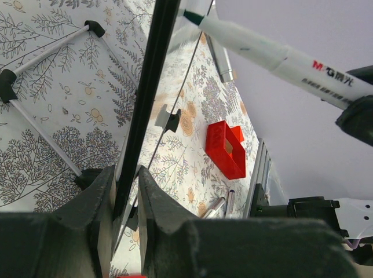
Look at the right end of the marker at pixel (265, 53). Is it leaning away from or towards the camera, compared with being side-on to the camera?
Away from the camera.
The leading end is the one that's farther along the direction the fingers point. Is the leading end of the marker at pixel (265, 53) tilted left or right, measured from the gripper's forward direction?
Left.
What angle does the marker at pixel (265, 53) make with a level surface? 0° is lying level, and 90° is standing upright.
34°.
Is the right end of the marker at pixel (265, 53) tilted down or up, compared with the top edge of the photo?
Down.
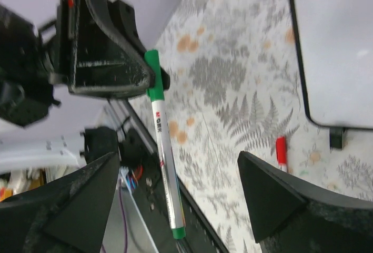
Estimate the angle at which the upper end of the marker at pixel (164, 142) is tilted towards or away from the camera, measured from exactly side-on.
12° away from the camera.
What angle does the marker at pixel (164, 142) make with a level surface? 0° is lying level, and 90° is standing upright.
10°.
